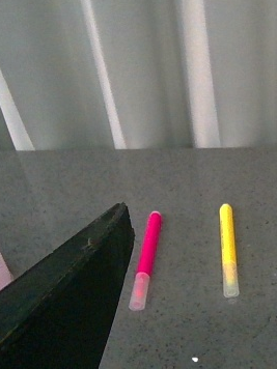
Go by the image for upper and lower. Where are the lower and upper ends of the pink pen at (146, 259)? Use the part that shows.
(136, 310) and (156, 211)
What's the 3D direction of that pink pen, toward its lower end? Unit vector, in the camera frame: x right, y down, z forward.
[-0.16, 0.60, -0.78]
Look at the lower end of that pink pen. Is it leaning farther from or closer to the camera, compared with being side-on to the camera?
closer
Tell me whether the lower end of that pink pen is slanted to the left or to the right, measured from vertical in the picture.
left
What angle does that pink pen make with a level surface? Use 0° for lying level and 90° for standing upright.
0°
